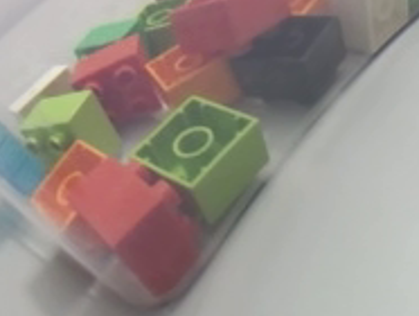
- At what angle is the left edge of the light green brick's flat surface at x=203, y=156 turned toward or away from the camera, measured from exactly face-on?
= toward by 47 degrees
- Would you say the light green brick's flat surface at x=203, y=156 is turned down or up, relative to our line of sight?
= down
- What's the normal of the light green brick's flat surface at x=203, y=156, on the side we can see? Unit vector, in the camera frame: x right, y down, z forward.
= [0.72, 0.25, -0.65]
